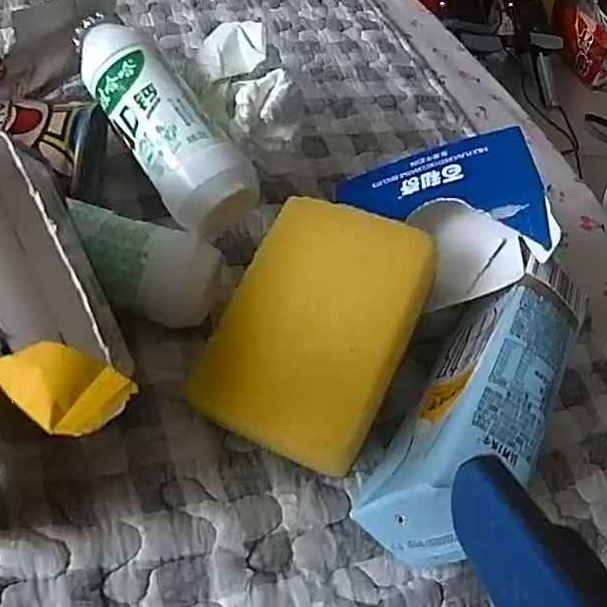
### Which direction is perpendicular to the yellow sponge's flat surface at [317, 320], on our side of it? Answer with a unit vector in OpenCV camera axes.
[-0.18, -0.39, -0.90]

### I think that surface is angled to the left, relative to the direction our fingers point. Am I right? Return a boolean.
true

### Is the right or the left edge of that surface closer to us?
right

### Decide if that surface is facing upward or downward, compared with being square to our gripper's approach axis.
up

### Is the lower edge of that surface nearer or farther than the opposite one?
nearer

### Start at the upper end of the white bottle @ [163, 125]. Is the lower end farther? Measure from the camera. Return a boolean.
false

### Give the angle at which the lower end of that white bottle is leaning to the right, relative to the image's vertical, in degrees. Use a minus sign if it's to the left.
36

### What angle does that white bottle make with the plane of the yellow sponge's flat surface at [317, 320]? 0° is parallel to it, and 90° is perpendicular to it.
17 degrees

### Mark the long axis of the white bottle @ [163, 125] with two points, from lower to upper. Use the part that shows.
[234, 224] and [92, 27]

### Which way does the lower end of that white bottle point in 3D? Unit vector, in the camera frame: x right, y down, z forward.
[0.56, 0.81, -0.15]

